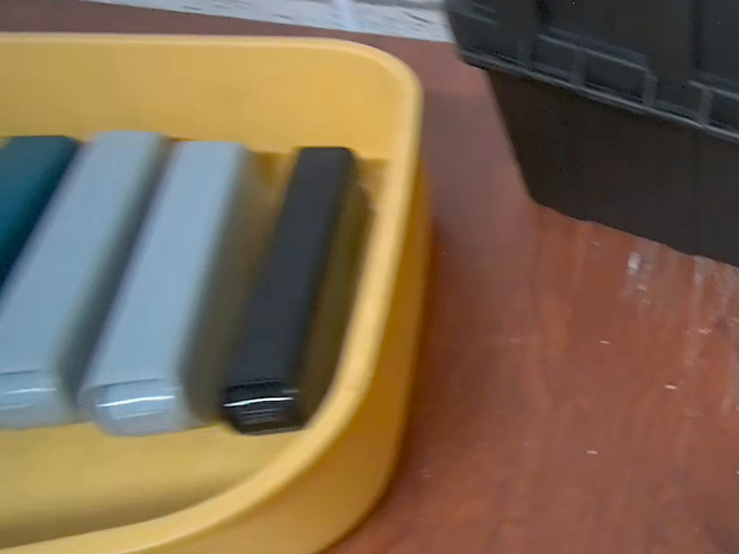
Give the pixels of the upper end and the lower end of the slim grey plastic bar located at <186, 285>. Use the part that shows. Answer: <224, 140> and <147, 436>
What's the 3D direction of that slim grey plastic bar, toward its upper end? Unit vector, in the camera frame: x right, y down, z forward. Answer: (0.07, -0.76, 0.64)
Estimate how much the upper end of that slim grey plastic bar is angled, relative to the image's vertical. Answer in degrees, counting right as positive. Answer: 15
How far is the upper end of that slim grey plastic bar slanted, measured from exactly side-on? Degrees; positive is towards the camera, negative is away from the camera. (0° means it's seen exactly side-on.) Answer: -39
